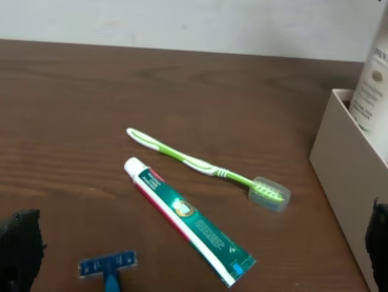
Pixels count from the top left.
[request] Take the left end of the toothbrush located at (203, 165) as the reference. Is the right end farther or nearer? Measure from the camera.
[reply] nearer
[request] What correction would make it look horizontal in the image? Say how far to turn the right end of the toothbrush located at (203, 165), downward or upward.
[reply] turn it up by 22°
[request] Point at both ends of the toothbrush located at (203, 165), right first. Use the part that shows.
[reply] (285, 199) and (125, 133)
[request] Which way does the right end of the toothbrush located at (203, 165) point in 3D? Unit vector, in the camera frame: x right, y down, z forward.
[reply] [0.86, 0.33, -0.39]
